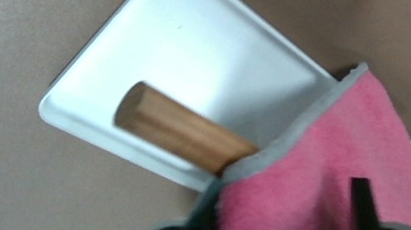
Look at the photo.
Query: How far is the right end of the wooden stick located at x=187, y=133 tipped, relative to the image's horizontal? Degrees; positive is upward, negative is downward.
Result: -26
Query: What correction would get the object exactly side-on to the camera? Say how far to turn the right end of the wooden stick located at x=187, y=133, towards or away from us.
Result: Turn it 23 deg towards us
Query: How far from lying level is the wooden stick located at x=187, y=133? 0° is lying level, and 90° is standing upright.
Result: 2 deg
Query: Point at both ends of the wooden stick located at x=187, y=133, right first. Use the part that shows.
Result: x=250, y=164 and x=121, y=101
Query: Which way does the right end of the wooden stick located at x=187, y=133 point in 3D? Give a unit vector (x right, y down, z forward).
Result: [0.81, 0.44, 0.39]
